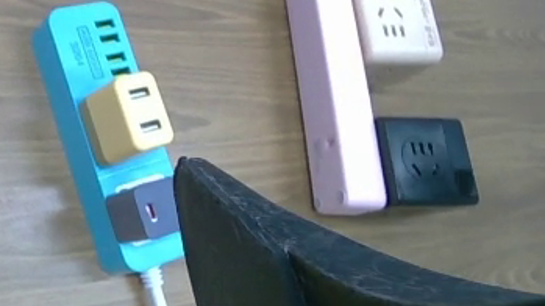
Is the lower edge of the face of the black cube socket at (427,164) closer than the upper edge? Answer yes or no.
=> Yes.
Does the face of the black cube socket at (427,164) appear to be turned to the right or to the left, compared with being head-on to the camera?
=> Right.
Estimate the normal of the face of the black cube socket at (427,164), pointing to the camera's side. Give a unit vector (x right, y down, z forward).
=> [0.45, -0.26, -0.86]
